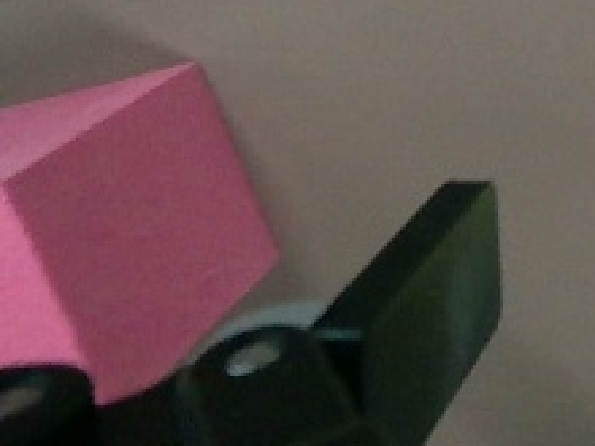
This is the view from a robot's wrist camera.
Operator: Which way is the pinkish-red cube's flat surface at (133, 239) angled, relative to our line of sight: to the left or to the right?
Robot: right
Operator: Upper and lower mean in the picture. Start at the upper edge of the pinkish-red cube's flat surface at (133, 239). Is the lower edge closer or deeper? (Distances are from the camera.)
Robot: closer
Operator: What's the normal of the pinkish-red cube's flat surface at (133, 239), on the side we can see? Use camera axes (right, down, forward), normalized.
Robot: (0.78, -0.12, -0.62)
